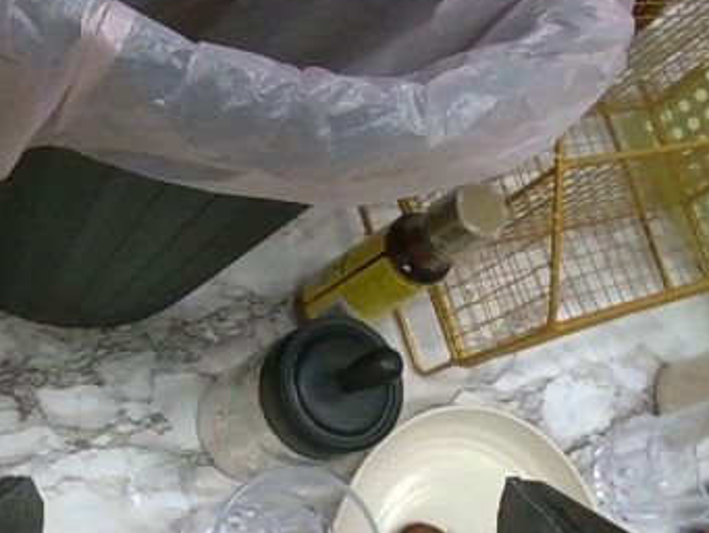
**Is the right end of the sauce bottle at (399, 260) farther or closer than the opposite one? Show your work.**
Ends: right (504, 203); left (298, 315)
Axis, left to right (right, down, forward): [0.56, -0.32, -0.76]
Result: Closer.

